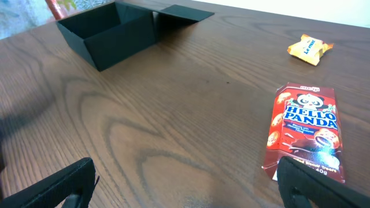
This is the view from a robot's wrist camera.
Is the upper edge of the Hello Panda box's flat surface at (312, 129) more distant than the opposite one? Yes
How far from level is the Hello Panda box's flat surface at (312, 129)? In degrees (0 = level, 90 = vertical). 3°
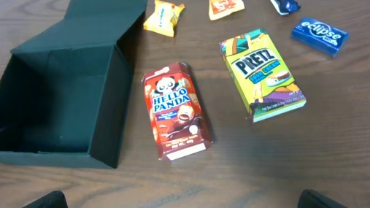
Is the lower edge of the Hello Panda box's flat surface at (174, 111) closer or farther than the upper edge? Closer
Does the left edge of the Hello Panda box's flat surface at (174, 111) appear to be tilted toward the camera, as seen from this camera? No
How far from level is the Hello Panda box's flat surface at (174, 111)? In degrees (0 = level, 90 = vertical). 3°
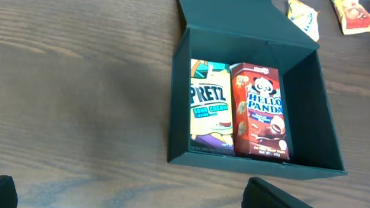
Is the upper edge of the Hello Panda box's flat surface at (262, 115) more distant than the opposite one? Yes
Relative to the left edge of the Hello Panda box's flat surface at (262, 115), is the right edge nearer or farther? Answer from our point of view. Farther
